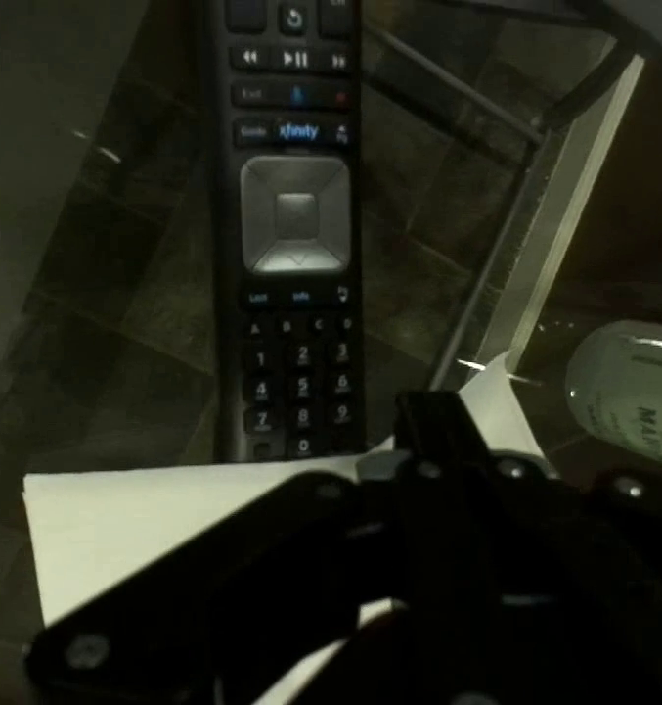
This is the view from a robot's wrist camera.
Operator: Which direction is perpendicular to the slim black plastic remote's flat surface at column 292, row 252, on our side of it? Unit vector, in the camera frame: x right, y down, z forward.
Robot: (0.28, 0.21, -0.94)
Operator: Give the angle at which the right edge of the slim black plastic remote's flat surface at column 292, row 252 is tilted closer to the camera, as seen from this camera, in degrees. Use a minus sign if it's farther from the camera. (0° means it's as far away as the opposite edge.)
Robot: -13
